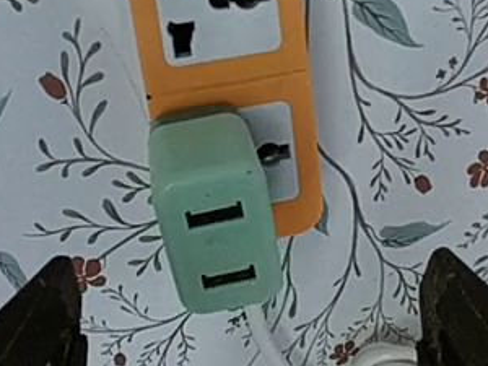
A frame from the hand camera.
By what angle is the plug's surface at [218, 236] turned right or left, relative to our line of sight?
Right by 6 deg
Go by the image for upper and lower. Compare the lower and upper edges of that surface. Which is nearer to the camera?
The upper edge
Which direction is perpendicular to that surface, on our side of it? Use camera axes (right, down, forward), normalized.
[0.14, 0.44, -0.89]
